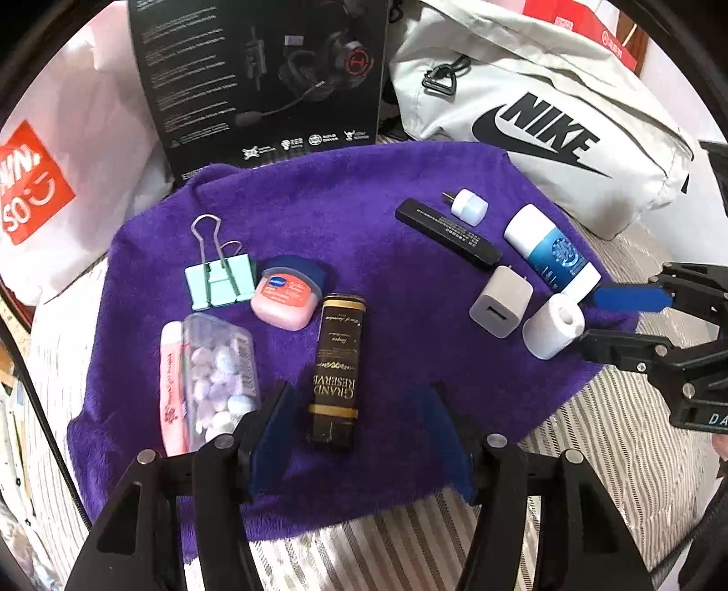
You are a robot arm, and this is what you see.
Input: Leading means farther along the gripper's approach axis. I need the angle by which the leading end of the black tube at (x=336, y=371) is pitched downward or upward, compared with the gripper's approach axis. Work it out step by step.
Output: Ends: upper (x=343, y=293); lower (x=330, y=449)
Axis, lower to upper (right, down, forward): x=0.05, y=-0.85, z=0.52
Fingers: x=-0.02, y=-0.20, z=0.98
Result: upward by 47°
